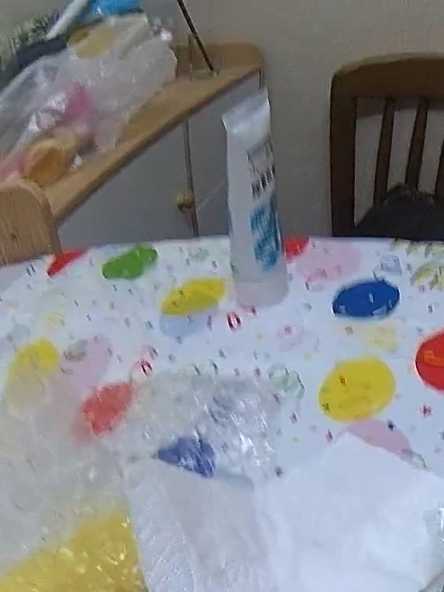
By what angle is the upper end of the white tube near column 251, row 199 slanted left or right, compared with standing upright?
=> 1 degree right.
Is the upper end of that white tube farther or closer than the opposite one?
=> Closer.
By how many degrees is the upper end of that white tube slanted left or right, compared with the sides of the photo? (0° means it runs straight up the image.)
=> 2 degrees left.
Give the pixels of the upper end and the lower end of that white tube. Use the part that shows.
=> column 251, row 92 and column 260, row 307
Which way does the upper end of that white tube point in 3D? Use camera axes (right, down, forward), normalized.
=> (-0.17, -0.87, -0.45)
